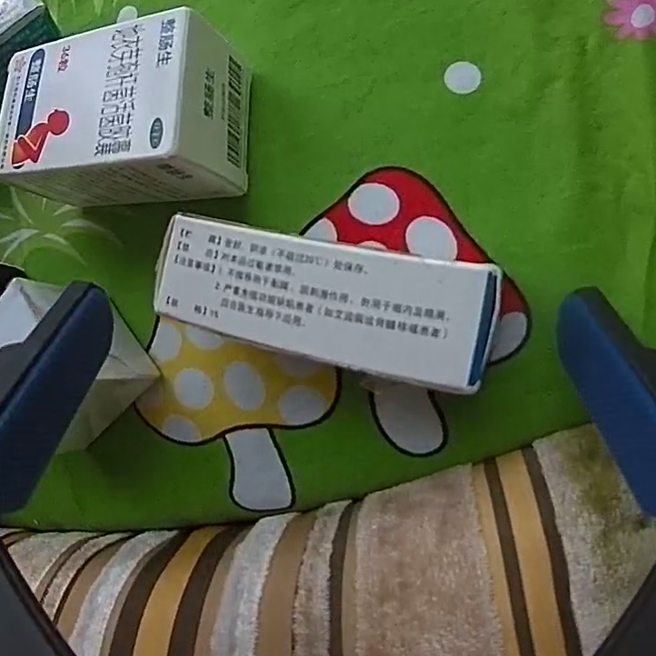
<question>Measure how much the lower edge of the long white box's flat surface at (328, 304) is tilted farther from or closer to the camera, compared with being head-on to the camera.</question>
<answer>0 degrees.</answer>
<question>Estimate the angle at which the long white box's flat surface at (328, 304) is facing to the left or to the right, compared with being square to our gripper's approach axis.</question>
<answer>21 degrees to the left.</answer>
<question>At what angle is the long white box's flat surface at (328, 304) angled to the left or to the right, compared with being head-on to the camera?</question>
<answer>18 degrees to the left.</answer>
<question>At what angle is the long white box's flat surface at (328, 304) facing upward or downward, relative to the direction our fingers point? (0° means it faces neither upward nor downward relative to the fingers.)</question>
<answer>33 degrees upward.</answer>
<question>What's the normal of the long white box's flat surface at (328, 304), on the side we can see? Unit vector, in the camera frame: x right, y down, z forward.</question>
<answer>[-0.32, 0.04, -0.95]</answer>
